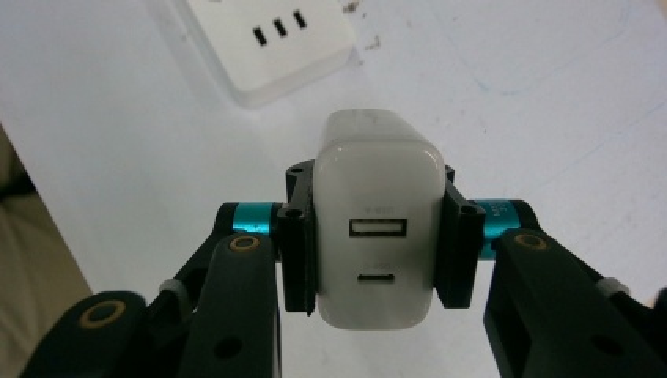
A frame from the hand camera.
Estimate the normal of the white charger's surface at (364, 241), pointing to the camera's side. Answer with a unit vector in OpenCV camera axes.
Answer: [0.02, 0.27, -0.96]
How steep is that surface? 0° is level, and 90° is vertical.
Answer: 24 deg
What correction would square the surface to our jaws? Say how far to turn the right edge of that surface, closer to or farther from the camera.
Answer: turn it 1 deg closer to the camera
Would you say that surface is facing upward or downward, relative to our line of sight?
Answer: down
